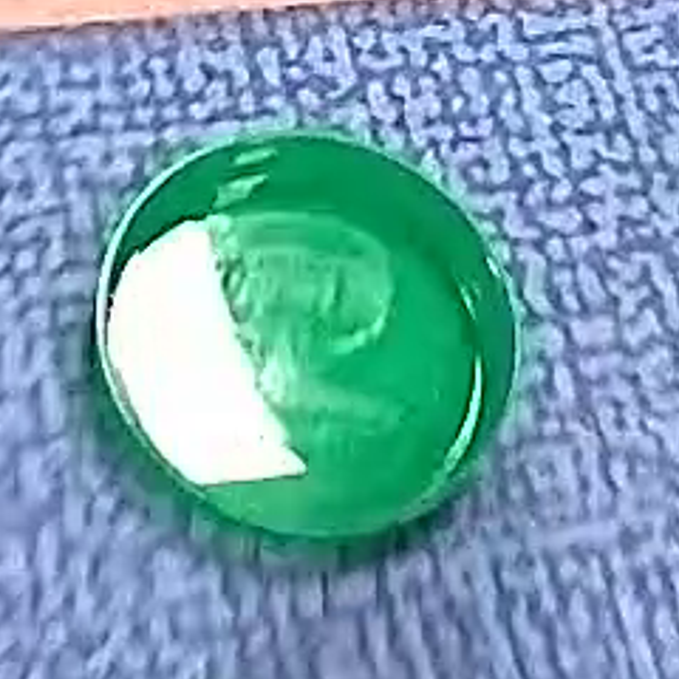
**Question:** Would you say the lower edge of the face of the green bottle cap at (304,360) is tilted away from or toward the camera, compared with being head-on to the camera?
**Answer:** Toward

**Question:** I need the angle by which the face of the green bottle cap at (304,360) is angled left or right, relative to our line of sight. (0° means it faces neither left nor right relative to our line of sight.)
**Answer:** Right by 13 degrees

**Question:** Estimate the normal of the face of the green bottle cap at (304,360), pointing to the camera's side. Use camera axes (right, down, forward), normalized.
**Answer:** (0.22, -0.36, -0.90)

